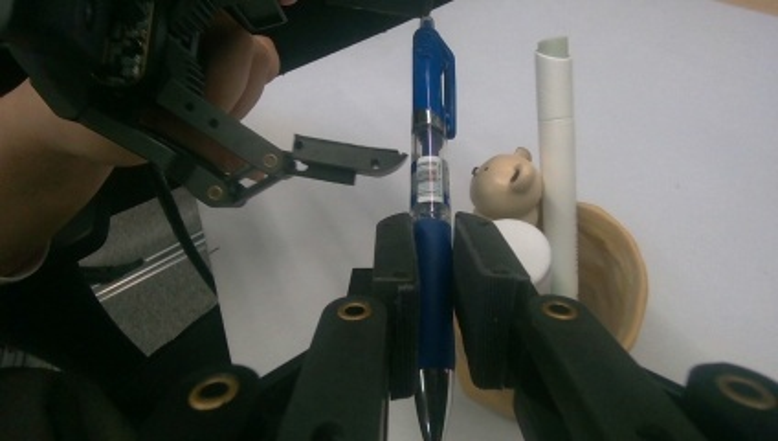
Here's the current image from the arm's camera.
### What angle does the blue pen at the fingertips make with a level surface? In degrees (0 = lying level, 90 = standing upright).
16°

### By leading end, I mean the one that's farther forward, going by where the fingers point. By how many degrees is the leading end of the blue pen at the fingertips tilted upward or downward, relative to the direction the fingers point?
up by 49°

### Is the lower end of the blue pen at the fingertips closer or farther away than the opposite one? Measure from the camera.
closer

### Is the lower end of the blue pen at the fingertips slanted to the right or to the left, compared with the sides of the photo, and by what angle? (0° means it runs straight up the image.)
right by 1°

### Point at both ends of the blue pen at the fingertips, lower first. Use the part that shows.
(x=436, y=440) and (x=430, y=17)

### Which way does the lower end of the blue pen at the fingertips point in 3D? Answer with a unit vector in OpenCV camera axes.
[-0.03, 0.92, -0.40]

